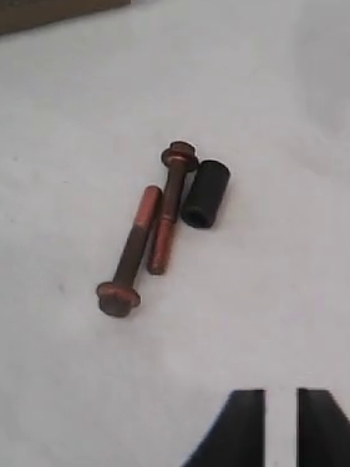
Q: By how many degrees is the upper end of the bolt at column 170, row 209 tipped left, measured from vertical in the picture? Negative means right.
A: -11
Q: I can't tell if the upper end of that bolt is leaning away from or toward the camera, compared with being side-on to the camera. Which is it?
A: Away from the camera.
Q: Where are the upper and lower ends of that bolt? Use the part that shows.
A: column 183, row 141 and column 157, row 275
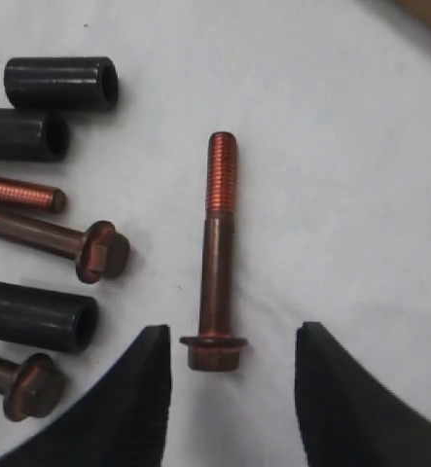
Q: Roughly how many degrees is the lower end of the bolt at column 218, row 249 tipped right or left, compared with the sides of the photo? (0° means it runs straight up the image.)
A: 2° left.
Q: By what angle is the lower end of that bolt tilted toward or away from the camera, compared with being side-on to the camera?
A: 8° toward the camera.
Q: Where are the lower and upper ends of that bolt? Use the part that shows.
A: column 213, row 371 and column 222, row 132
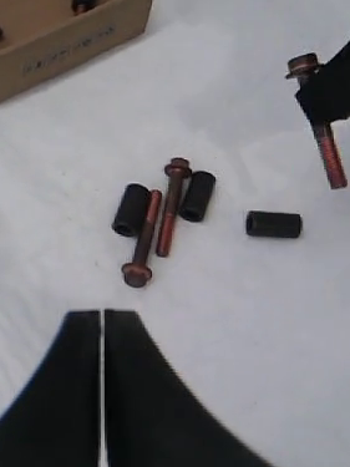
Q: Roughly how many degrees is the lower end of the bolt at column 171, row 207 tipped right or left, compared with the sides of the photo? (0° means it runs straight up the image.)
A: 11° left.
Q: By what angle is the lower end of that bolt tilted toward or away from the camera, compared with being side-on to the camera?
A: 29° toward the camera.
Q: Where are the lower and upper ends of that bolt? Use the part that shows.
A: column 162, row 257 and column 180, row 158
